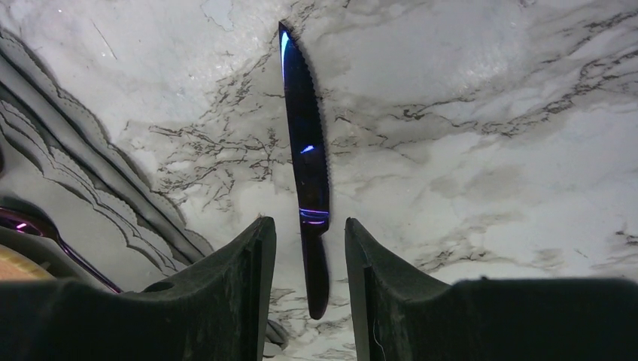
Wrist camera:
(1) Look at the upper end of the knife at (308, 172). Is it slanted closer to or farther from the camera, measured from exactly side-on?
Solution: closer
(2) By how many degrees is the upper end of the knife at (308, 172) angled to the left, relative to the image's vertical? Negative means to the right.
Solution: 5
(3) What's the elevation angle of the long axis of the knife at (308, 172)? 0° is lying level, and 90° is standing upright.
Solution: 0 degrees
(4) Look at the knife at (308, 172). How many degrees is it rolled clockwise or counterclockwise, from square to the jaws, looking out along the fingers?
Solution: 3 degrees CCW
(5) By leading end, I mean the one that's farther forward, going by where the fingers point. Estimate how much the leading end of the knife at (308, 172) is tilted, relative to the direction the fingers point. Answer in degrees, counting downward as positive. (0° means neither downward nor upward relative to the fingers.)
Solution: -75
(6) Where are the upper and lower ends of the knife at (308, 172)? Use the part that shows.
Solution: (294, 21) and (322, 318)
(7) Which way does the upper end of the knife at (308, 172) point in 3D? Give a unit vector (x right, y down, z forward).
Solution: [-0.06, -0.82, -0.56]
